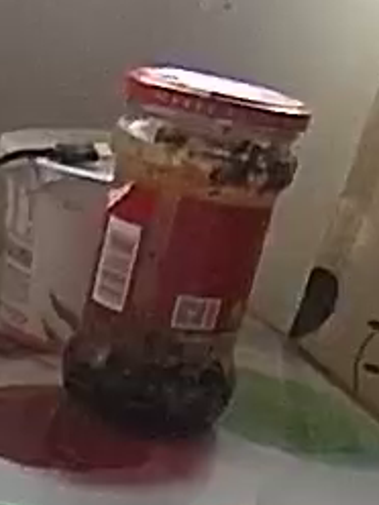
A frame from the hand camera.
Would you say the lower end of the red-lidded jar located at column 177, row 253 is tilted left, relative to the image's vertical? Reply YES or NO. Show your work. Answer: Ends: lower column 137, row 432; upper column 220, row 76
Result: YES
